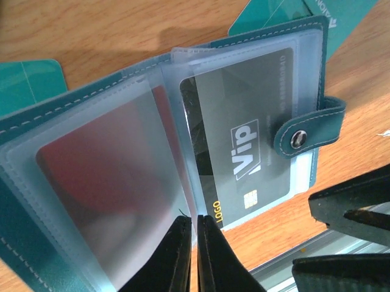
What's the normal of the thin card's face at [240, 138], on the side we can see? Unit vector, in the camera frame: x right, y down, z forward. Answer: x=0.41, y=0.41, z=-0.81
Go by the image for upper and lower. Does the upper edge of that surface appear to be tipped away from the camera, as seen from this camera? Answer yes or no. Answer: no
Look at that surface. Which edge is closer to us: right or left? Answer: the left edge
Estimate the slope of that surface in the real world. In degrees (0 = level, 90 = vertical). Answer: 7°
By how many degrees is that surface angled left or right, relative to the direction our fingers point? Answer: right by 24°
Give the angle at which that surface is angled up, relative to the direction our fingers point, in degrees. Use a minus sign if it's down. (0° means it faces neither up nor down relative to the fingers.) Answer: 0
